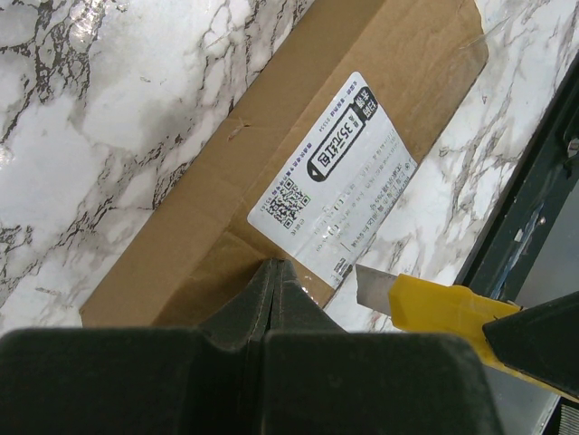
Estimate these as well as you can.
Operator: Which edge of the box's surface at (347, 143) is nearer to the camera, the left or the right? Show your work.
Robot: Normal (right, down, forward): [0.52, 0.25, -0.82]
Result: the left edge
